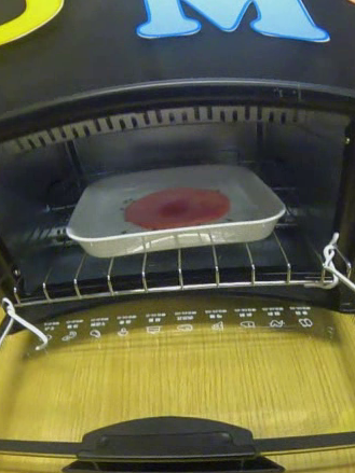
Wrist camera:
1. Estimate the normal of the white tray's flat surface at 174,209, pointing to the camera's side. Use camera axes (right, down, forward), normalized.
(-0.10, -0.83, -0.54)
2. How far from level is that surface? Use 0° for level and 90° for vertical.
1 degree
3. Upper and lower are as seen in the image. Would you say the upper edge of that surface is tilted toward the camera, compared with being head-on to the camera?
no
